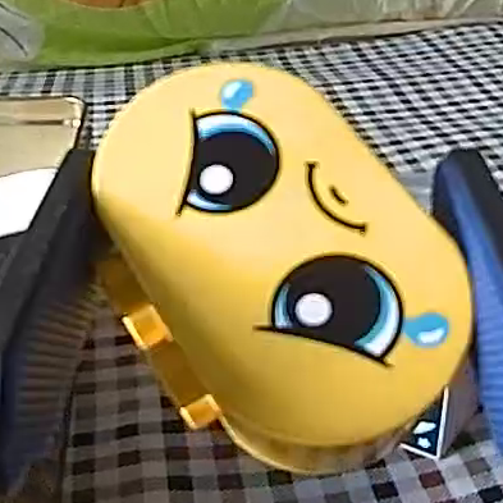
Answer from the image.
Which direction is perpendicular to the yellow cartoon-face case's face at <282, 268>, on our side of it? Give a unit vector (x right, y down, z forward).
[-0.07, -0.38, -0.92]
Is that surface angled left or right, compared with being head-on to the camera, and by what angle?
Left by 3 degrees.
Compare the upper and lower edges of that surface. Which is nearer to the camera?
Lower.
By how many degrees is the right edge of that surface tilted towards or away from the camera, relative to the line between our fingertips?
Towards by 4 degrees.
